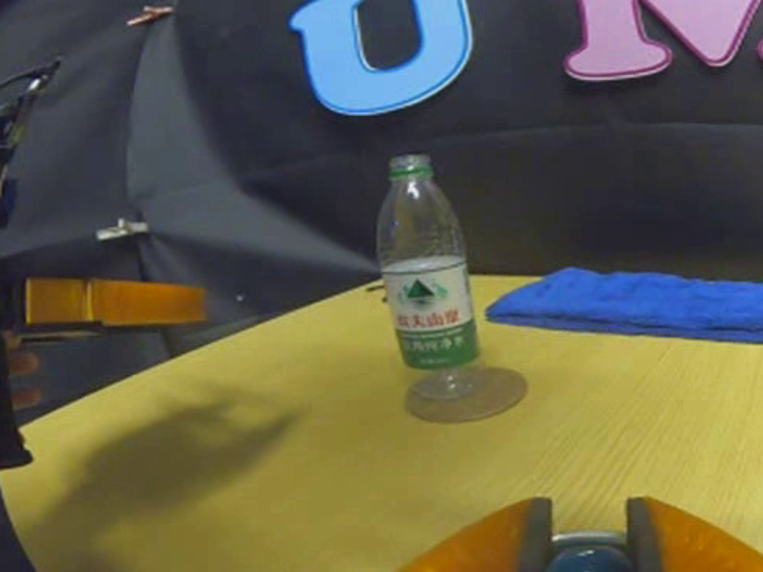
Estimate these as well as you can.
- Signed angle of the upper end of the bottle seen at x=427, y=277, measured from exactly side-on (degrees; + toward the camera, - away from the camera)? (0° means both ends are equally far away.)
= 7
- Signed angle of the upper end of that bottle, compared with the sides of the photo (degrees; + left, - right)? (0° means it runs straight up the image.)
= 11
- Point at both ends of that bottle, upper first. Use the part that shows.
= x=407, y=154 and x=455, y=398
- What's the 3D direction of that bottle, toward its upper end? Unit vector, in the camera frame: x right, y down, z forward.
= [-0.20, -0.97, -0.11]
